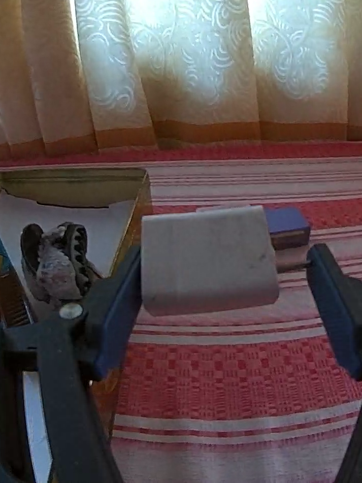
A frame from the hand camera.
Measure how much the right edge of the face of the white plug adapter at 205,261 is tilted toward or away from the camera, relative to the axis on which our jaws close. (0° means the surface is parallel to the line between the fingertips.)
0°
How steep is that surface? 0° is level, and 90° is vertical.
28°
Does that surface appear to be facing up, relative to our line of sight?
yes
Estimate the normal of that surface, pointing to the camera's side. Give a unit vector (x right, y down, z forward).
[-0.12, -0.39, -0.91]
